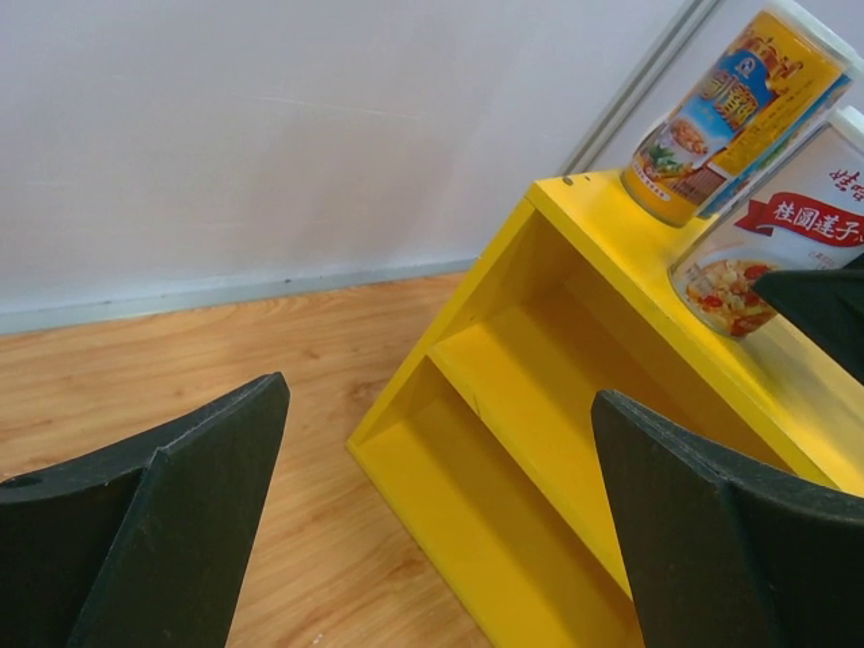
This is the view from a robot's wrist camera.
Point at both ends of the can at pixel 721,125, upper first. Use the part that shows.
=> 818,19 and 645,209
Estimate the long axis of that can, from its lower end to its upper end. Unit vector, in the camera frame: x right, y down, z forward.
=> x=0.45, y=-0.63, z=-0.63
